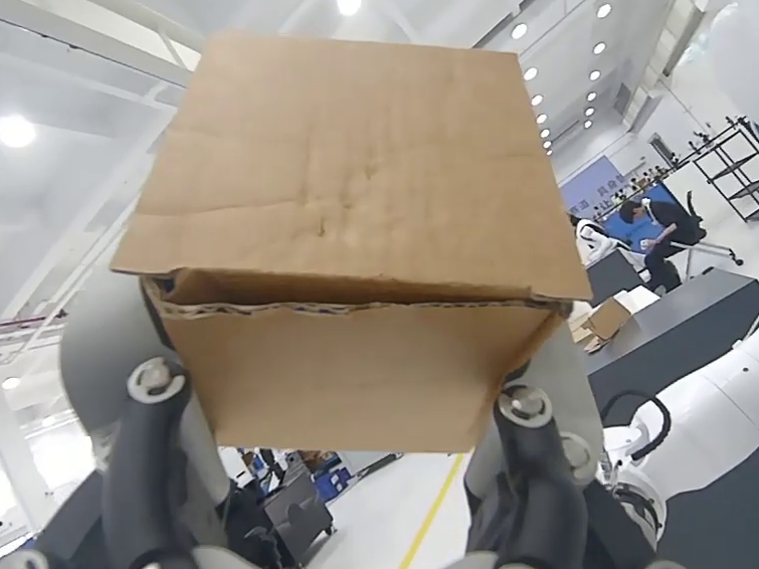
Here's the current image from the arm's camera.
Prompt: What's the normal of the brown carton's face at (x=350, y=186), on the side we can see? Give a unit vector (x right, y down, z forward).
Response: [0.10, -0.57, -0.82]

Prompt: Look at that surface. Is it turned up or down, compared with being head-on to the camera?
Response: up

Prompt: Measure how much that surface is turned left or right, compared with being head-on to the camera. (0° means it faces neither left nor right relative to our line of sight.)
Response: right by 4 degrees

